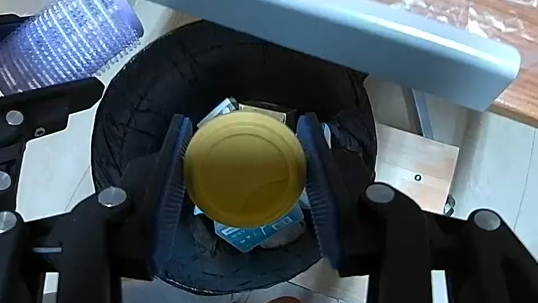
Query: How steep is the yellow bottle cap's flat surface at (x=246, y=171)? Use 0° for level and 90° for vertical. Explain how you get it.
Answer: Normal (right, down, forward): (0.00, 0.12, -0.99)
Up: (-0.13, -0.24, -0.96)
Result: 22 degrees.
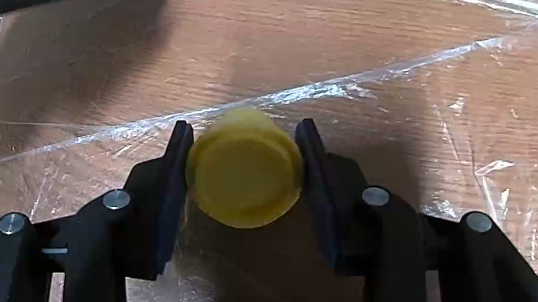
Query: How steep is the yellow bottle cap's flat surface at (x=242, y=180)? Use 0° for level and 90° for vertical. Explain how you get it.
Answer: Normal (right, down, forward): (0.02, 0.33, -0.94)
Up: (-0.14, -0.29, -0.95)
Result: 38 degrees.
